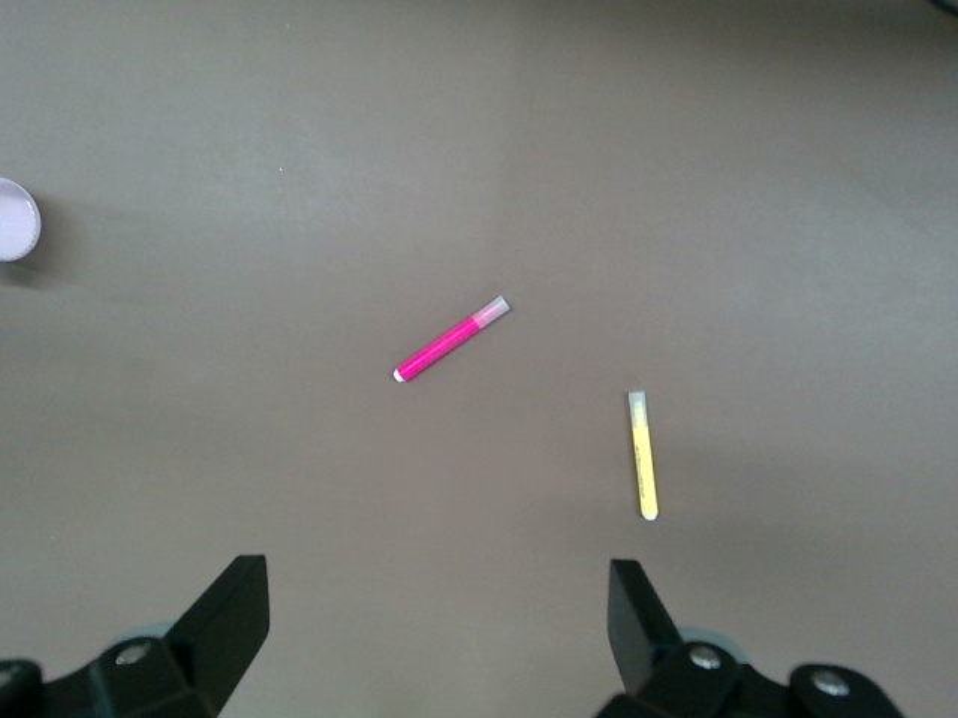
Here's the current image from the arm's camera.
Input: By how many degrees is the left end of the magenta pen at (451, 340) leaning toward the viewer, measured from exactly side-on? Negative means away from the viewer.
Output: -5
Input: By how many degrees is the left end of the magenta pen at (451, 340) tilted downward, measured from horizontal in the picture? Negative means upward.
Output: 34
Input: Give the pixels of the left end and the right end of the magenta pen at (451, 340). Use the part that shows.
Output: (395, 378) and (506, 302)
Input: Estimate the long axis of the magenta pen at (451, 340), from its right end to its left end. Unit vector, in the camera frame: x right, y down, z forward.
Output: x=-0.83, y=0.56, z=0.07
